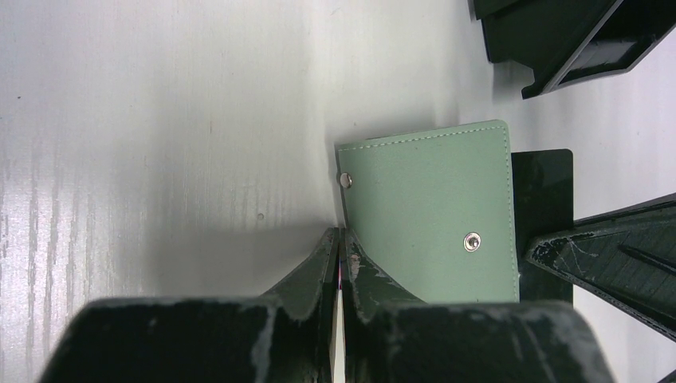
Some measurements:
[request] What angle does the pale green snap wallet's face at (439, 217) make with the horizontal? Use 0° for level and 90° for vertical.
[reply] 21°.
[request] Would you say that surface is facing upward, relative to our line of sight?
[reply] No.
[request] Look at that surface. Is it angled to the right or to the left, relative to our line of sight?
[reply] To the right.
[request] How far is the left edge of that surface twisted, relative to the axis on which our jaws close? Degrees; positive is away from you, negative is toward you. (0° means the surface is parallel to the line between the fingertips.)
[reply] -10
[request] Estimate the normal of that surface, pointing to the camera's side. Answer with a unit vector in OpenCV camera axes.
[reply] x=0.16, y=0.08, z=-0.98
